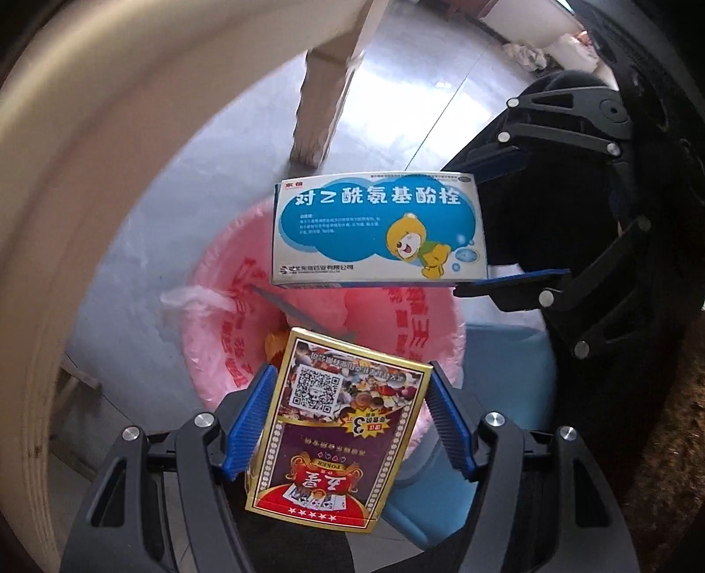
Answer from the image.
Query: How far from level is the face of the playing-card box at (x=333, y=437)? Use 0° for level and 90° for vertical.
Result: 10°.
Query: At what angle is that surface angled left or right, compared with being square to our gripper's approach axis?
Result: Right by 6°.
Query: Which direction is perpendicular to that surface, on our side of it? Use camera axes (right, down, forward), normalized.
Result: (0.11, -0.19, -0.98)
